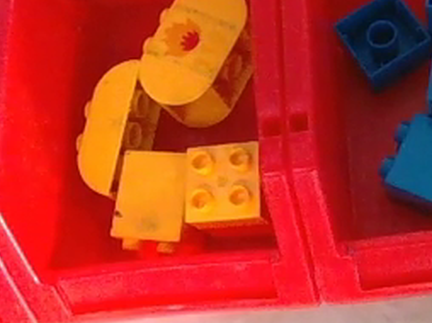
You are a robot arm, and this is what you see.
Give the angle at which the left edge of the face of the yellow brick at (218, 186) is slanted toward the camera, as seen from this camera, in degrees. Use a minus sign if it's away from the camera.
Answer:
-20
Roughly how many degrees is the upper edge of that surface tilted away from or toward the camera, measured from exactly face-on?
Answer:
Away from the camera by 14 deg
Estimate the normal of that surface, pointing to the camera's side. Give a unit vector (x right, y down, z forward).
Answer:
(-0.34, -0.26, -0.90)
